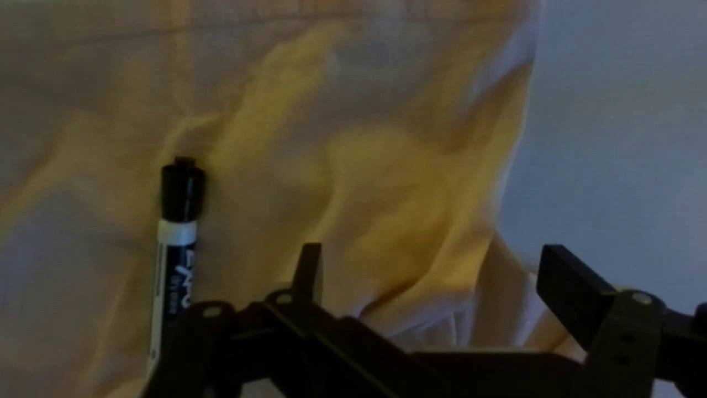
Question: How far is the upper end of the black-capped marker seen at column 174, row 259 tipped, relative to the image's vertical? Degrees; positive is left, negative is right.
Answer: -8

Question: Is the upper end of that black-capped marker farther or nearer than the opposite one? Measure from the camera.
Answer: nearer

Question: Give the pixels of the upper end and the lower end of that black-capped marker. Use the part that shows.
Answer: column 189, row 158 and column 158, row 371

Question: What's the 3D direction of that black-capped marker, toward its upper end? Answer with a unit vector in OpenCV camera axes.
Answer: [0.24, -0.94, -0.25]

